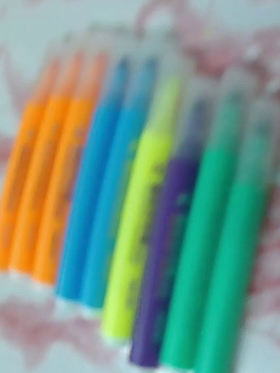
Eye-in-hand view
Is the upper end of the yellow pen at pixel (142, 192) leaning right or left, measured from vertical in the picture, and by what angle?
13 degrees right

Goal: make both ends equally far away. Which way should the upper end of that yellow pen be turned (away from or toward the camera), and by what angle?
turn it 1 degree toward the camera

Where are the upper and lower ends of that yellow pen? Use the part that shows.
(181, 44) and (114, 341)

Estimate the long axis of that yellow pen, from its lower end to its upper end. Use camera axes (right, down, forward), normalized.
[0.23, -0.97, 0.03]

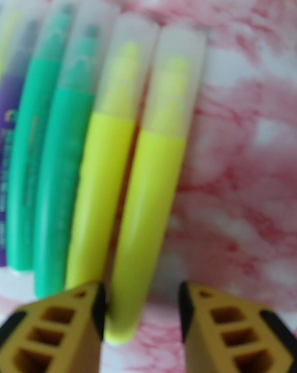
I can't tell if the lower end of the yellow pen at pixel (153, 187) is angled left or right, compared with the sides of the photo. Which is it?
left

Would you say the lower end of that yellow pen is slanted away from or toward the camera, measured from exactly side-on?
away

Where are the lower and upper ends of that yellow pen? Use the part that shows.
(114, 343) and (188, 28)

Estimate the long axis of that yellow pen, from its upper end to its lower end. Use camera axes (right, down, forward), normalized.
[-0.22, 0.96, 0.15]

